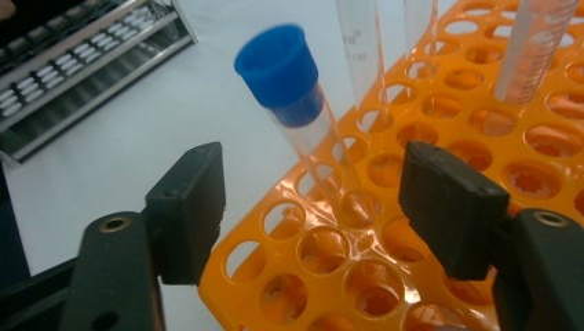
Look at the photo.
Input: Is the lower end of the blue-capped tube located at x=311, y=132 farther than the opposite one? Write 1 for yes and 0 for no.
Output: 1
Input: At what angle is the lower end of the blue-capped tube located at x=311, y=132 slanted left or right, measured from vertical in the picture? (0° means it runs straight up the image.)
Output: 27 degrees right
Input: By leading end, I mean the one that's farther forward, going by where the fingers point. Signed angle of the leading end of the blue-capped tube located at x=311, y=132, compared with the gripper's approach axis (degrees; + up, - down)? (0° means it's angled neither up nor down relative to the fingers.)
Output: -49
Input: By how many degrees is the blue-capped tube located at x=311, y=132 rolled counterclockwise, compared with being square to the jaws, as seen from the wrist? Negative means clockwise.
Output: 26
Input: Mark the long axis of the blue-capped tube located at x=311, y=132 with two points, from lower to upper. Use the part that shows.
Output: x=359, y=228 and x=261, y=32
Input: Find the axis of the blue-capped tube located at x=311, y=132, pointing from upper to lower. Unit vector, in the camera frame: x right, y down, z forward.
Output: (0.34, 0.48, 0.81)
